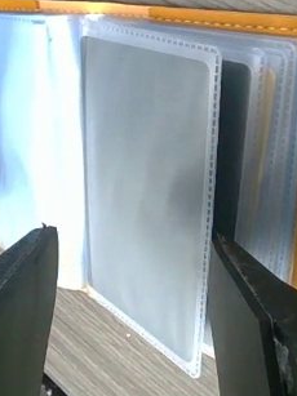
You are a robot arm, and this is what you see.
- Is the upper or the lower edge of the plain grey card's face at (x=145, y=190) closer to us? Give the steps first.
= Normal (right, down, forward): [-0.68, 0.29, -0.68]
Result: the upper edge
